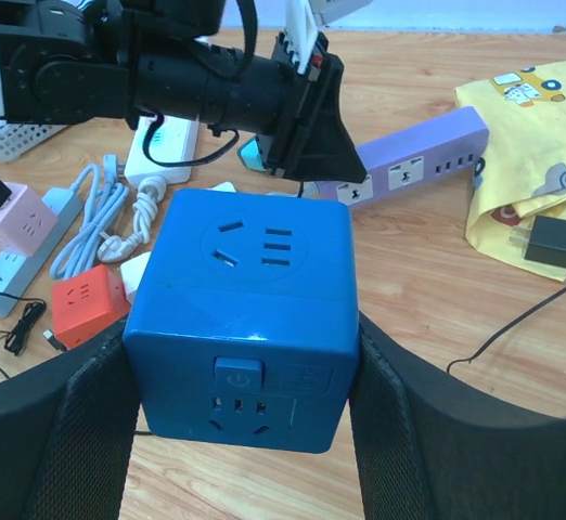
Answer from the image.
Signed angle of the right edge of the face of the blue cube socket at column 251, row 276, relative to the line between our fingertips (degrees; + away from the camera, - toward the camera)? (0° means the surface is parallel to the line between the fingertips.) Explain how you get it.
Normal (right, down, forward): x=0.08, y=-0.66, z=-0.75
Line between the fingertips: x=1.00, y=0.00, z=0.04
Result: 3
